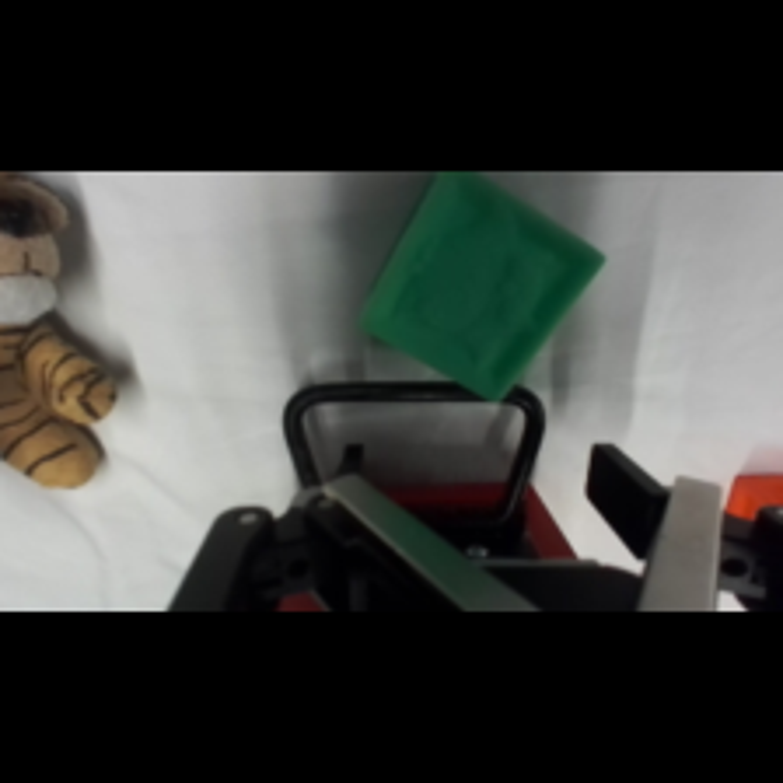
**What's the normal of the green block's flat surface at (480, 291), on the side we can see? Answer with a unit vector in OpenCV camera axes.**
[-0.07, 0.36, -0.93]

